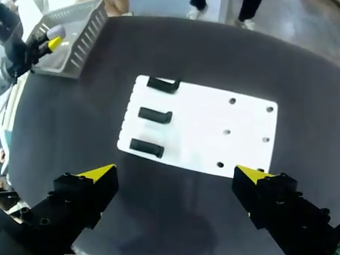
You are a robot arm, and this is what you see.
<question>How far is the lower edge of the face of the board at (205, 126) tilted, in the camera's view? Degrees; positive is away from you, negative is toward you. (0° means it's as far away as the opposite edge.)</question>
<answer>-7</answer>
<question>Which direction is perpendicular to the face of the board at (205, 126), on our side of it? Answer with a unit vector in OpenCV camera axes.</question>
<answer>(-0.16, -0.12, -0.98)</answer>
